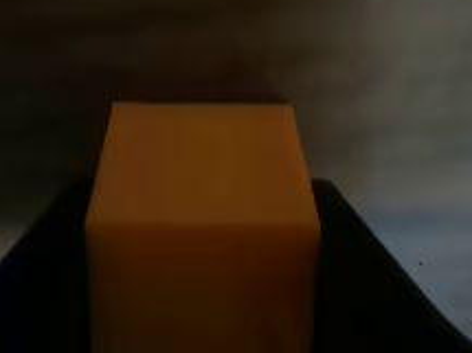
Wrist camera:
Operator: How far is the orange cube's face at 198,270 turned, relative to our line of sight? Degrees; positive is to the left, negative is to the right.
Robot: -2
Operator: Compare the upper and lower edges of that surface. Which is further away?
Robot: lower
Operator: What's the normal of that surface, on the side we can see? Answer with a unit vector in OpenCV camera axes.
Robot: (0.07, 0.52, -0.85)
